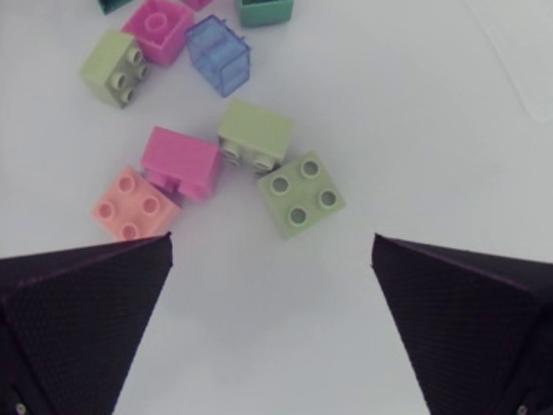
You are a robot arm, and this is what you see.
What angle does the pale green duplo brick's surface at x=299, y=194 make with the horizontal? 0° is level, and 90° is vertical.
1°.

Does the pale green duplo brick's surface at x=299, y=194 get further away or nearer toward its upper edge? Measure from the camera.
Further away.

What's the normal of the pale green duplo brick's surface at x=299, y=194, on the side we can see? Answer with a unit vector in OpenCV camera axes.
(0.07, -0.15, -0.99)

